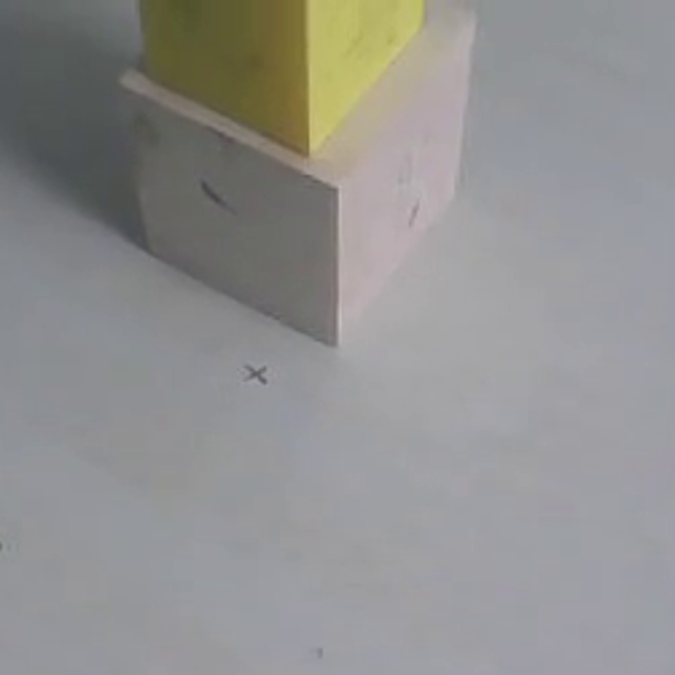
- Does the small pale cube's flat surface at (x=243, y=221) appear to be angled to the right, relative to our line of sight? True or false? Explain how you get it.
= Normal (right, down, forward): [-0.53, 0.68, -0.51]
Result: False
